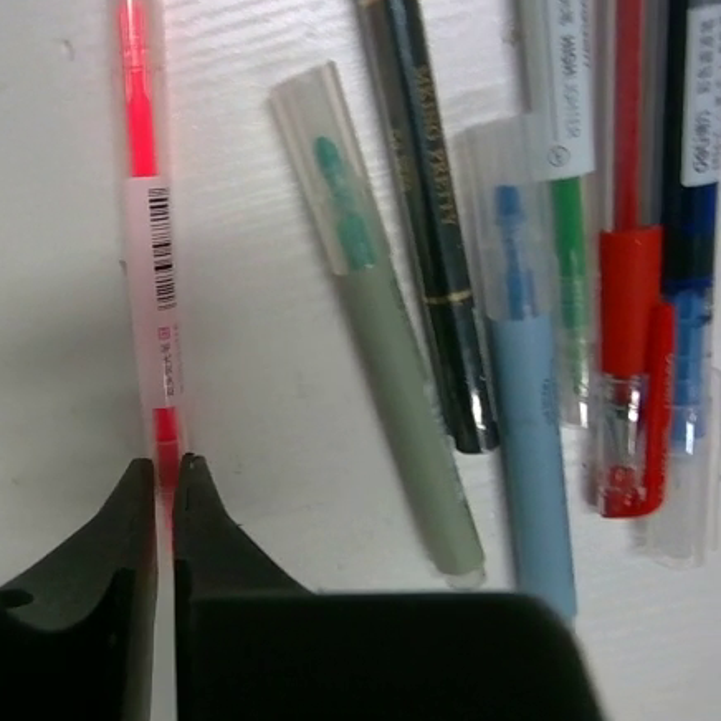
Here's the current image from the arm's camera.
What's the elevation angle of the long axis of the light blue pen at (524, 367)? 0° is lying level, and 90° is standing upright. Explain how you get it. Ends: lower (546, 617); upper (500, 120)
Axis, upper to lower (right, down, forward): (0.16, 0.94, 0.31)
Up: (0.16, 0.30, -0.94)
Result: 1 degree
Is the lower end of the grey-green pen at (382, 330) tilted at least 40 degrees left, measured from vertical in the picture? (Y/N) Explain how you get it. Ends: lower (461, 588); upper (301, 73)
Result: N
